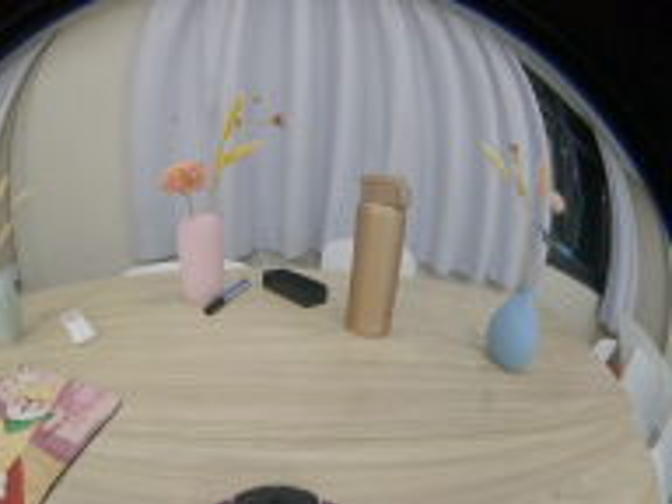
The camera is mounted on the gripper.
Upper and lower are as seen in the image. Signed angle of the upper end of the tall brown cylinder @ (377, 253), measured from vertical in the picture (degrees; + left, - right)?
-7
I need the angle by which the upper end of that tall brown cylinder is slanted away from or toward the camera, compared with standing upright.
away from the camera by 1 deg
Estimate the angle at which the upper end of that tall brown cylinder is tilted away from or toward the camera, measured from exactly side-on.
toward the camera by 11 deg
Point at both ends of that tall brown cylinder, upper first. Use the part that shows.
(385, 173) and (365, 335)
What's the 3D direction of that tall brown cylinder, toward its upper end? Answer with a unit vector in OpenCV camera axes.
(0.09, -0.98, -0.19)
